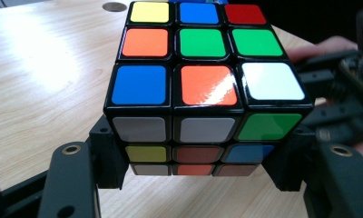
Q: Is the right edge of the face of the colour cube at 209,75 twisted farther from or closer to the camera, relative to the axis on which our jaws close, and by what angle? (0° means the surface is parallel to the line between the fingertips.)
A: 0°
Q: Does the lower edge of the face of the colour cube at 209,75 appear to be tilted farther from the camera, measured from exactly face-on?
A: no
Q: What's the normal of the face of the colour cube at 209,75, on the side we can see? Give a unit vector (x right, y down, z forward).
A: [0.05, -0.53, -0.85]
